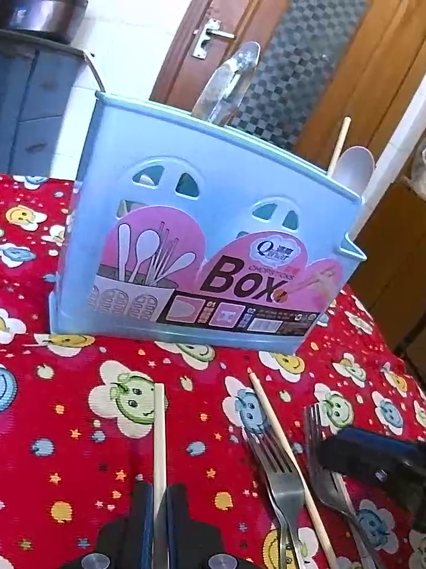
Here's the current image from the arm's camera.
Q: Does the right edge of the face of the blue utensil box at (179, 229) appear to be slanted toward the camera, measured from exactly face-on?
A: no
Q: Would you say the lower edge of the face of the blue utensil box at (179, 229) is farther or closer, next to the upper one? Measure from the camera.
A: farther
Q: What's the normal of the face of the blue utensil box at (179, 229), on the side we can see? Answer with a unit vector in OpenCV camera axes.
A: x=0.24, y=0.55, z=-0.80
